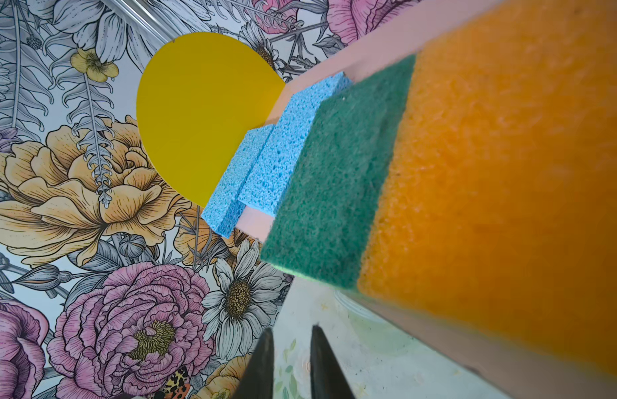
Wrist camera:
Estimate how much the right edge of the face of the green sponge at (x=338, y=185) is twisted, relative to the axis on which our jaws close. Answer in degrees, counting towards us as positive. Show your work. Normal (right, down, forward): [-0.66, -0.48, -0.58]
Line between the fingertips: [1.00, 0.00, 0.09]
Result: 45
